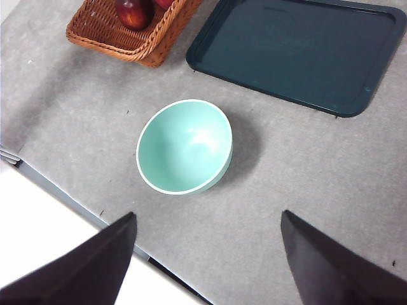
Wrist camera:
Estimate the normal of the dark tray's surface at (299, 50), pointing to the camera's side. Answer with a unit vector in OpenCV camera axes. [-0.34, -0.36, -0.87]
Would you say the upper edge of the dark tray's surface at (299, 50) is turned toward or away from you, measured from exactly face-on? away
